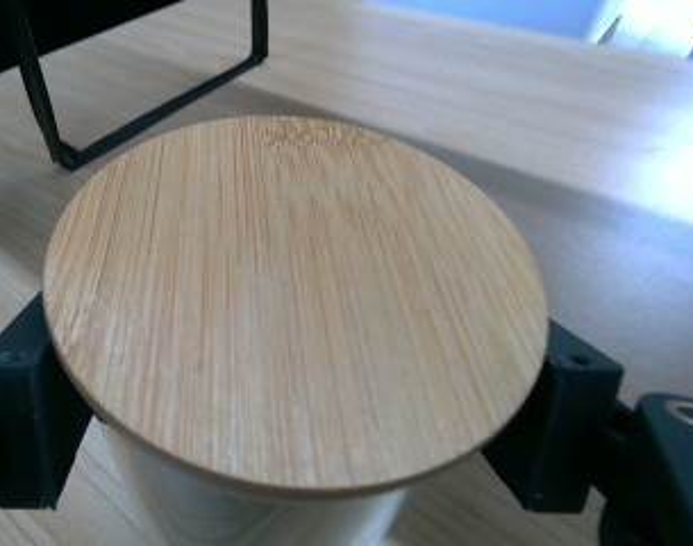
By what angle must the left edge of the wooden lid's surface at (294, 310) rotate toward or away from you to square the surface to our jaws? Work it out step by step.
Normal (right, down, forward): x=0.18, y=-0.66, z=-0.73
Line between the fingertips: x=0.97, y=0.01, z=0.25
Result: Turn it toward me by 1 degree.
